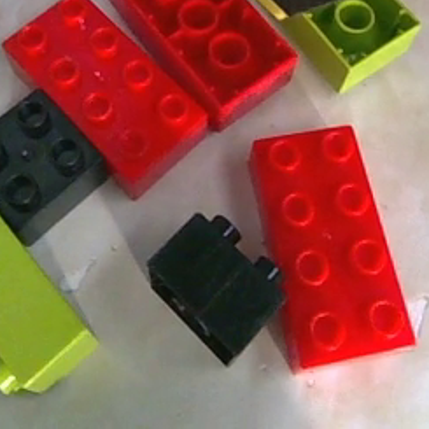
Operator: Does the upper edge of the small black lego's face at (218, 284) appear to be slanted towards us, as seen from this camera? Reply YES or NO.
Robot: NO
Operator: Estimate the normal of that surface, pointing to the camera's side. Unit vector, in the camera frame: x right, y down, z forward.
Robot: x=0.03, y=-0.25, z=-0.97
